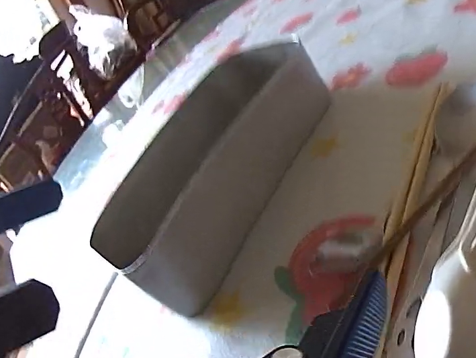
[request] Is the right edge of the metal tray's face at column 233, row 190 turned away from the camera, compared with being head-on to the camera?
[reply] yes
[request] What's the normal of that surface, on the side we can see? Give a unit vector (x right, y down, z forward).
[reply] (0.59, 0.06, -0.80)
